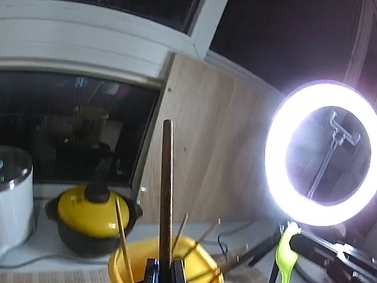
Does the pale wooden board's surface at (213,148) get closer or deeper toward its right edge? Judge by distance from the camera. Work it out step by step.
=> Normal (right, down, forward): x=0.50, y=0.27, z=-0.82
Result: deeper
